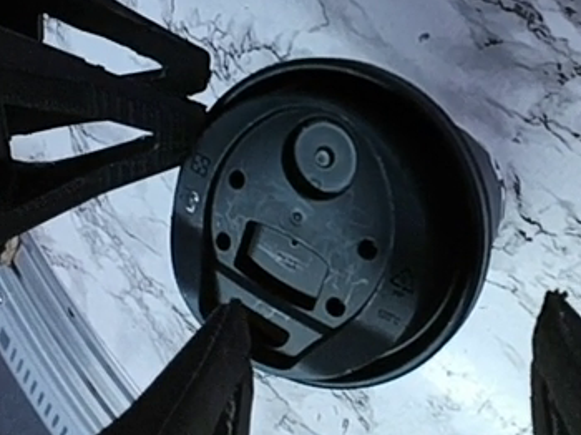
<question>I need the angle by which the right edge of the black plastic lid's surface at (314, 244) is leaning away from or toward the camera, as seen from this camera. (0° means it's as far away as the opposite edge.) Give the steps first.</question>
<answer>Normal (right, down, forward): [-0.50, 0.11, -0.86]
Result: 28 degrees toward.</answer>
